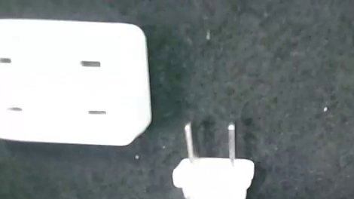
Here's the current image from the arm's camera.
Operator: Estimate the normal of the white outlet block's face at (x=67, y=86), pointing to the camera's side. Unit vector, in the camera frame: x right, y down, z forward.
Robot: (-0.14, 0.19, -0.97)
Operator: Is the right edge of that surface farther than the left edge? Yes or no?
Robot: No
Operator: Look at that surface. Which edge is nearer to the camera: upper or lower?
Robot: Upper
